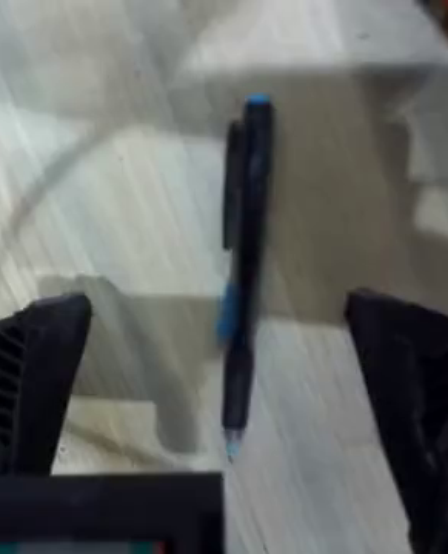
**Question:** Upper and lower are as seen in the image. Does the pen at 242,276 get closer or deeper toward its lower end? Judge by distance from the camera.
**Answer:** deeper

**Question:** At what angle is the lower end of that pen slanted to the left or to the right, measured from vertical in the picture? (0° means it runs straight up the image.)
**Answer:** left by 3 degrees

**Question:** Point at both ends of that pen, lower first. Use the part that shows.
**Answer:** 231,459 and 253,95

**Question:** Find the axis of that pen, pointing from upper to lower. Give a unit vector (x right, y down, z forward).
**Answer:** [-0.05, 0.95, 0.31]

